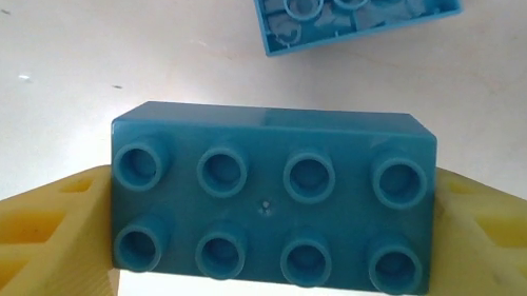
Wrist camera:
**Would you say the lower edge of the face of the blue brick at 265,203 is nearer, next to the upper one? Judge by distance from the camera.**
No.

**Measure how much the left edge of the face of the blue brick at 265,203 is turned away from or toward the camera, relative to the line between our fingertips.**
4 degrees away from the camera.

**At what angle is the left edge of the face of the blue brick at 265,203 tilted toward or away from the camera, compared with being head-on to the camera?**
5 degrees away from the camera.

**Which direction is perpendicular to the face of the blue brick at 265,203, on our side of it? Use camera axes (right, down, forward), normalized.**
x=-0.08, y=0.24, z=-0.97

